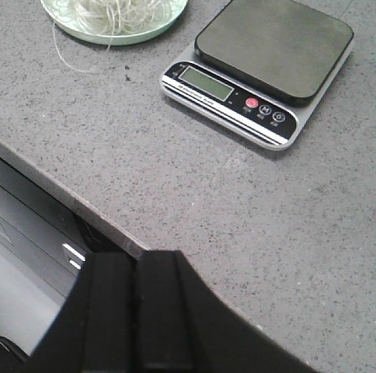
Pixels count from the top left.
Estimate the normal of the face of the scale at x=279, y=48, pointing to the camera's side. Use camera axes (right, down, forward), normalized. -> [0.16, -0.48, -0.86]
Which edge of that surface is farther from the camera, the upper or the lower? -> Upper
